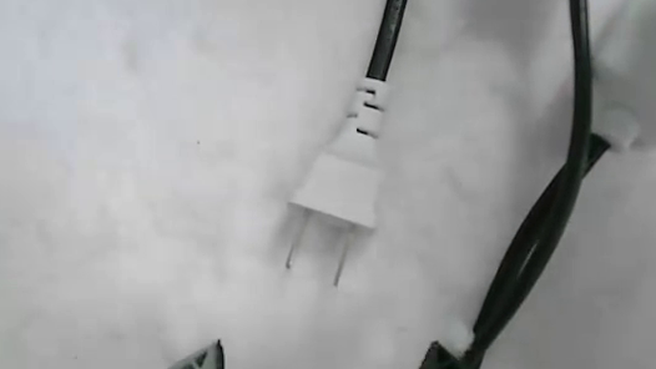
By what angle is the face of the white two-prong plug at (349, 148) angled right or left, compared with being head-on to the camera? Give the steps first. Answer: Normal (right, down, forward): (-0.04, -0.22, -0.97)
Result: 1° left
